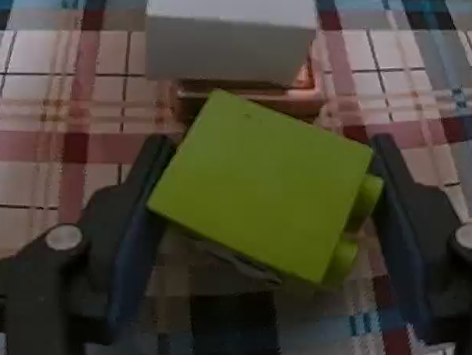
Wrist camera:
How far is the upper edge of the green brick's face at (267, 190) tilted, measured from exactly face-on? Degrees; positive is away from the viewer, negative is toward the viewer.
18
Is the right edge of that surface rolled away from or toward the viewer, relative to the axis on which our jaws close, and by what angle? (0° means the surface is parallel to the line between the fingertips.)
0 degrees
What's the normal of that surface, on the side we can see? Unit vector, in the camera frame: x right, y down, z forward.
[-0.05, -0.34, -0.94]
